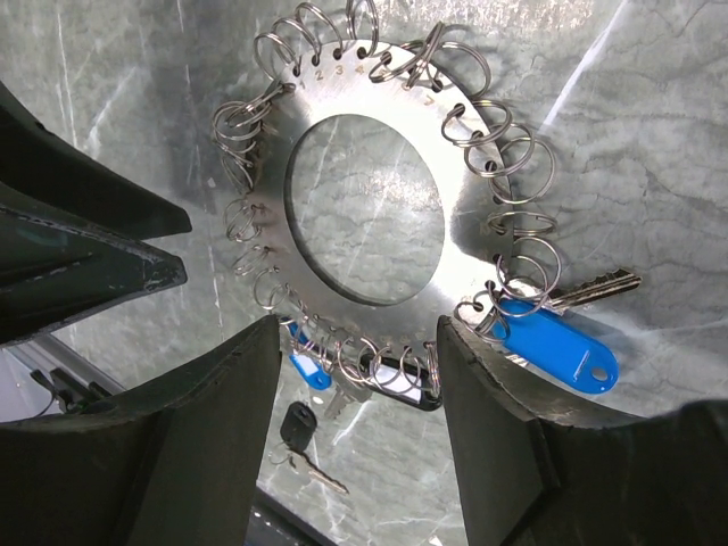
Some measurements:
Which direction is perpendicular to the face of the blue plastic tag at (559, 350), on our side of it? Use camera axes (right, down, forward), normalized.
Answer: [-0.58, 0.28, -0.76]
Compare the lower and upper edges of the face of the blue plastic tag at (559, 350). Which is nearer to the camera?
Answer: The upper edge.
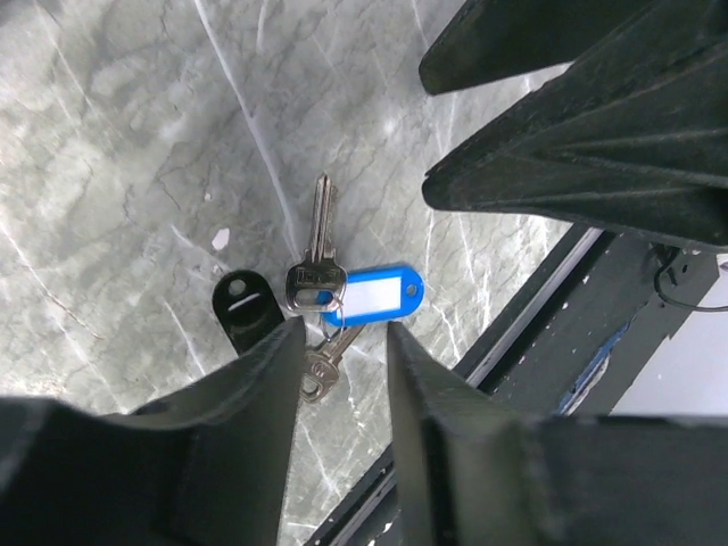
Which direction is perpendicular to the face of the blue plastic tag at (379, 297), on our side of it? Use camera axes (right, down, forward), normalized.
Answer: [0.44, 0.24, -0.86]
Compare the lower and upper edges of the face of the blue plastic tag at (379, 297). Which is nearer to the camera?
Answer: The upper edge.
